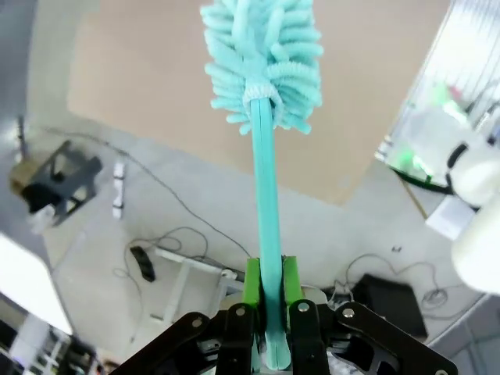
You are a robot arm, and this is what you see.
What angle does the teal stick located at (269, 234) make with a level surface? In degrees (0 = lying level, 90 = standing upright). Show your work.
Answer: Ends: upper (261, 98); lower (276, 369)
Axis, lower to upper (right, down, forward): (-0.06, -1.00, 0.08)
Up: (-0.11, 0.50, -0.86)
Result: 34 deg.
